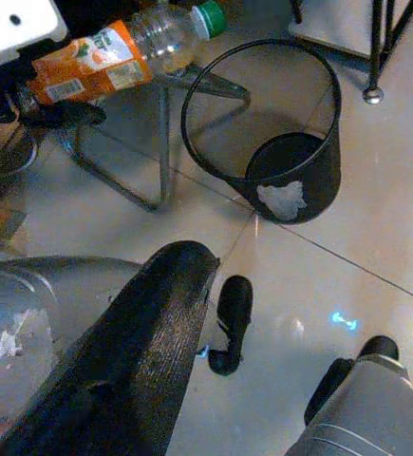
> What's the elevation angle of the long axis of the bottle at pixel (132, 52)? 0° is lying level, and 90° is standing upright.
12 degrees
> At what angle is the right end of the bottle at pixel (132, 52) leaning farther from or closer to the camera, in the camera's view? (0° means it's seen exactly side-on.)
Closer by 3 degrees
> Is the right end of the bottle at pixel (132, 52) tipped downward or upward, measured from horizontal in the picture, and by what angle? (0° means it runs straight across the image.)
Up by 22 degrees
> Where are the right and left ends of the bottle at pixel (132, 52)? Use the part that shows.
(223, 14) and (32, 93)
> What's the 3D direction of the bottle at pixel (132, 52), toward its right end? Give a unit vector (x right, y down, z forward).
[0.89, -0.45, -0.09]
